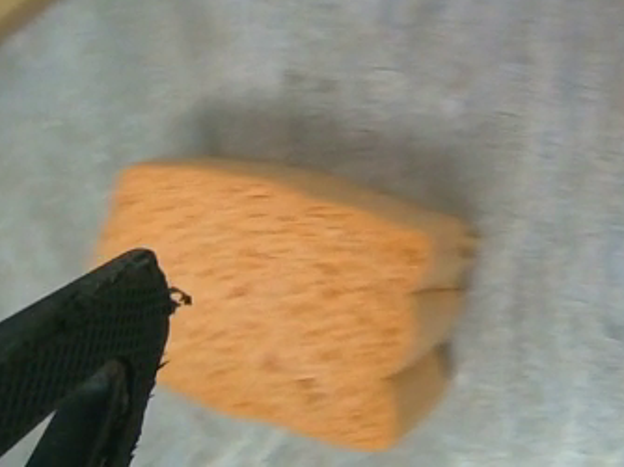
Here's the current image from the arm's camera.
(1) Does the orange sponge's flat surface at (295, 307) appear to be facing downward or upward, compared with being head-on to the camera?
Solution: Down.
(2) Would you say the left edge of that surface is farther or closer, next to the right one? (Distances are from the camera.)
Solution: Farther.
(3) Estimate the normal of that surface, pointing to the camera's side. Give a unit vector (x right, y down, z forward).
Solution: (-0.58, 0.13, -0.80)
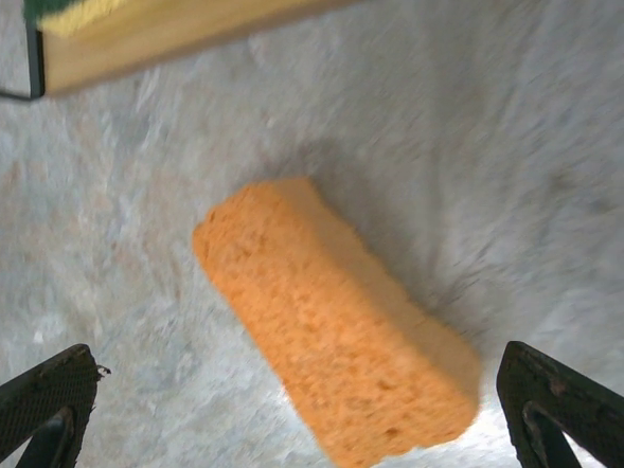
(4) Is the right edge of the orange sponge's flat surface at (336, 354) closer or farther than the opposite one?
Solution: Closer.
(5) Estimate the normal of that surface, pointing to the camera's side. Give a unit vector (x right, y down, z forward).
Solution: (-0.46, 0.07, -0.89)
